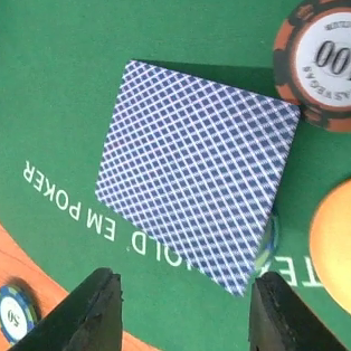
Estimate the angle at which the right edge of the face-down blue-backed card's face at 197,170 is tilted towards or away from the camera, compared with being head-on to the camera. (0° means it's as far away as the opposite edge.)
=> 40° towards
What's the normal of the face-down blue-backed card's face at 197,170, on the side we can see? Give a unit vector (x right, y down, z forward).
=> (-0.68, -0.01, -0.73)
